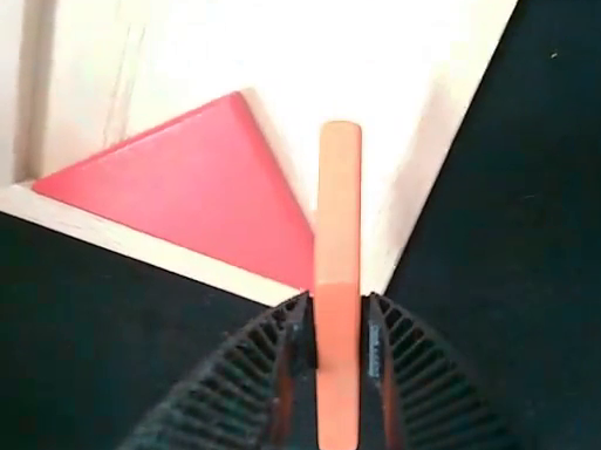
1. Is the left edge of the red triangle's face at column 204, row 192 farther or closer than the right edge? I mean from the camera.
Farther
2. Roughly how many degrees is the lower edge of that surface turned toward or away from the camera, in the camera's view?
22 degrees away from the camera
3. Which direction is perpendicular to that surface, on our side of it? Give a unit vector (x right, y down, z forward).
(-0.16, 0.41, -0.90)
